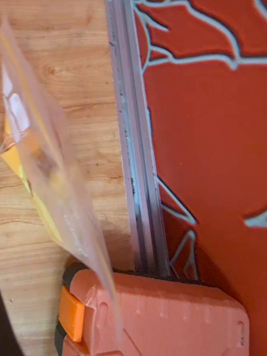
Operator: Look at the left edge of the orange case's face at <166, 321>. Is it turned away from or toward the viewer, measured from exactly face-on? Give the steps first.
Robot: Normal (right, down, forward): [0.61, 0.06, -0.79]
Result: Toward.
